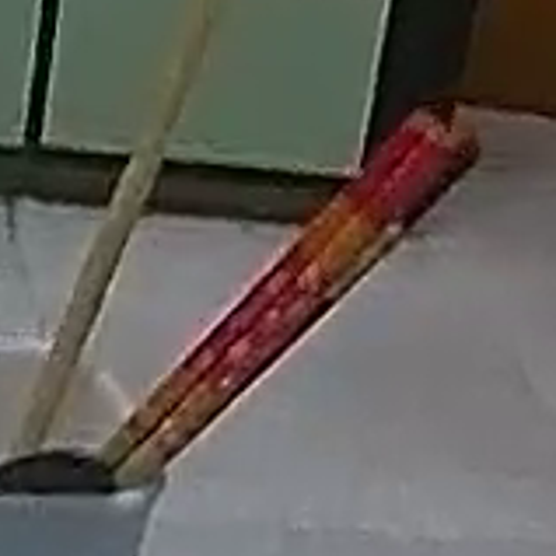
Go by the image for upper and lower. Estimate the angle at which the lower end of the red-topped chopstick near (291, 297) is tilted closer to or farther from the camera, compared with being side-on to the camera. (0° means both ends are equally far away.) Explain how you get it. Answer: Ends: lower (115, 471); upper (463, 119)
Axis, upper to lower (right, down, forward): (-0.63, 0.63, 0.46)
Result: 28 degrees farther
